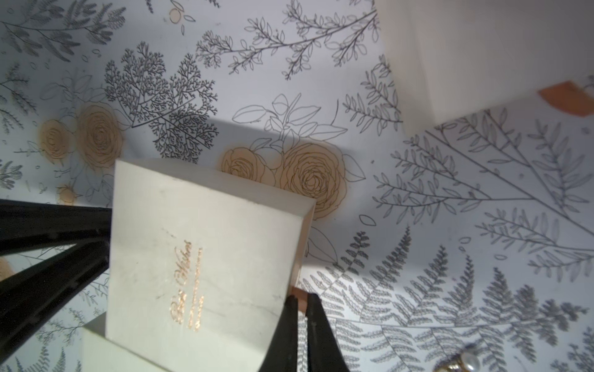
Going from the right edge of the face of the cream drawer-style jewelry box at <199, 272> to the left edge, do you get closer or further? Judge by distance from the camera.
Further

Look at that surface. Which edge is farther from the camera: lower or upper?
The lower edge

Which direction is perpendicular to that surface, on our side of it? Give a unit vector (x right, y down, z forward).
x=-0.23, y=0.13, z=-0.96

